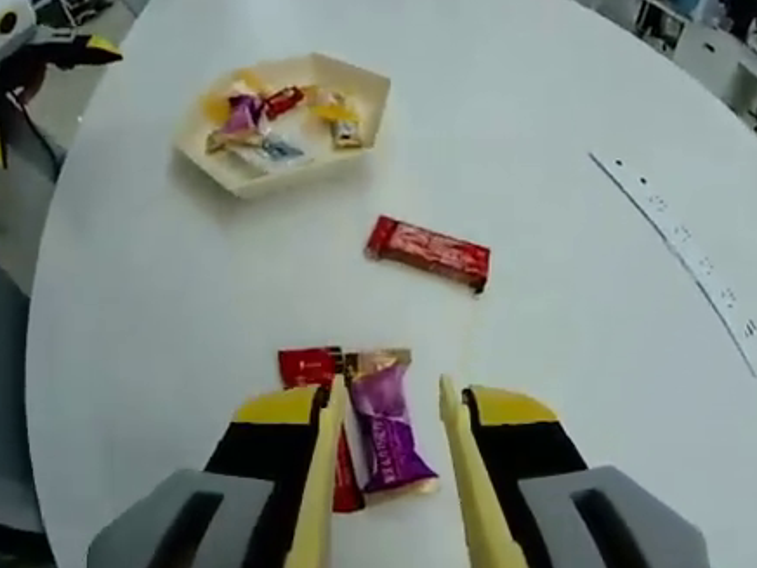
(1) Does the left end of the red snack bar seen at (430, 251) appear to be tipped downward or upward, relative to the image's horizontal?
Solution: Up
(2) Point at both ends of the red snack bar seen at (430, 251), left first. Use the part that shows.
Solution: (371, 231) and (489, 270)
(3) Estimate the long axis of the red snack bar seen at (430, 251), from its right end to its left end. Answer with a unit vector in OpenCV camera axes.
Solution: x=-0.92, y=-0.33, z=0.22
